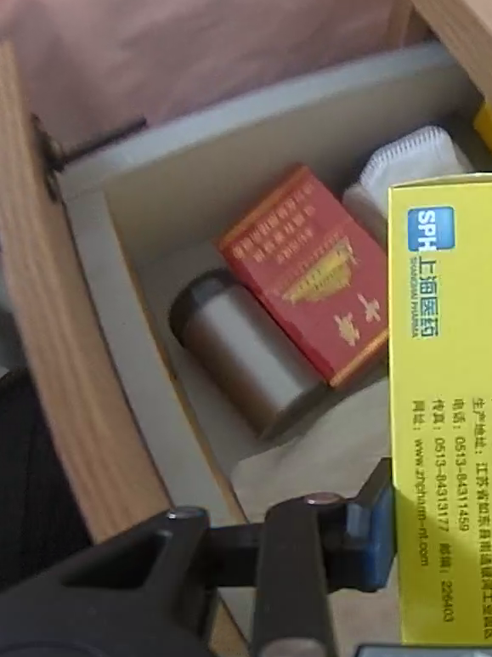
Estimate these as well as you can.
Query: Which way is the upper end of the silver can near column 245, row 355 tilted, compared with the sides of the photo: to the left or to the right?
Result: left
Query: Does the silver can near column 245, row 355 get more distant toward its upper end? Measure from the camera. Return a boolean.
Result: true
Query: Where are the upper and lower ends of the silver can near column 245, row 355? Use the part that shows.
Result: column 188, row 283 and column 305, row 426
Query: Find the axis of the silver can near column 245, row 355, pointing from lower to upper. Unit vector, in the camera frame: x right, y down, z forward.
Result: [-0.60, -0.71, 0.37]
